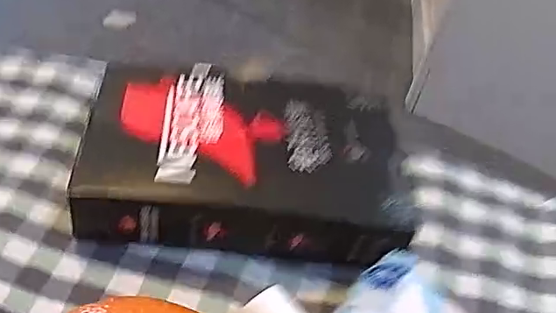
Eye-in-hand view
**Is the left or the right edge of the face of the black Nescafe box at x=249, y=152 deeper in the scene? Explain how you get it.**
Normal (right, down, forward): [0.17, -0.72, -0.67]
Result: right

